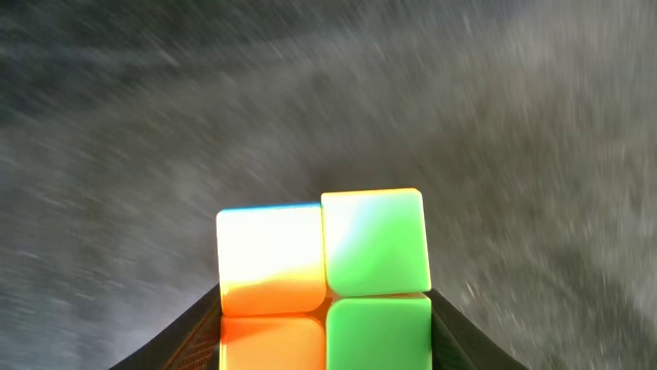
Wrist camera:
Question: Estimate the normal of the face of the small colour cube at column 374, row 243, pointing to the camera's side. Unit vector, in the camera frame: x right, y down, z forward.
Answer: [0.03, -0.20, -0.98]

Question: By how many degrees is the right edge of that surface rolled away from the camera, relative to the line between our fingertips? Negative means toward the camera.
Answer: 2

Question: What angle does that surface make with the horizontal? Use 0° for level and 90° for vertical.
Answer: 2 degrees.

